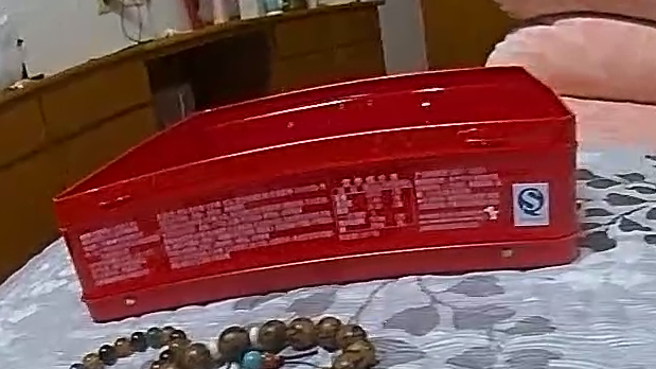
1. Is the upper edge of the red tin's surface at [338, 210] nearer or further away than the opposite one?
nearer
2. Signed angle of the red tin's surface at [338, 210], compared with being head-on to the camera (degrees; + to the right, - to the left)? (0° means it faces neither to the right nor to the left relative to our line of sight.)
-9
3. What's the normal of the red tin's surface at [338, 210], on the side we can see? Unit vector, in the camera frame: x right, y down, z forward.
[-0.16, 0.26, -0.95]
